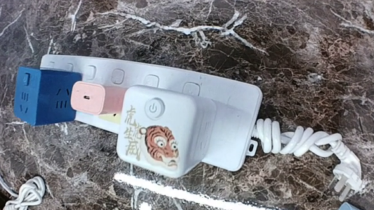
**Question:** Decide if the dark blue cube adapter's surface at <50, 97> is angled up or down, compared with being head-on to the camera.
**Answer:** Down.

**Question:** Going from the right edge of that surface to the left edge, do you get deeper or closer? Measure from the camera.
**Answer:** Closer.

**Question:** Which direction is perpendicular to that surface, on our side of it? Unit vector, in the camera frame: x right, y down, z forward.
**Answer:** x=0.91, y=0.26, z=-0.32

